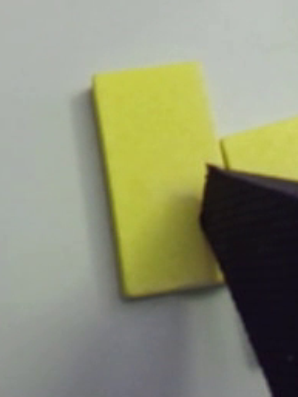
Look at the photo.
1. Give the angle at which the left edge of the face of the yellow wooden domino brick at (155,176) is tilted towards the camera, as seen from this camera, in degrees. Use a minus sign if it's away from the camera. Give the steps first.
Normal (right, down, forward): [0.13, -0.22, -0.97]
Result: 8
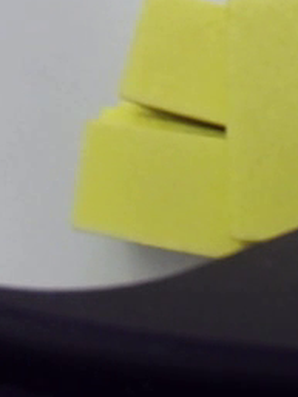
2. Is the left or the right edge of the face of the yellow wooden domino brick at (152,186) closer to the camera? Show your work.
Normal (right, down, forward): [-0.39, -0.07, -0.92]
Result: the right edge
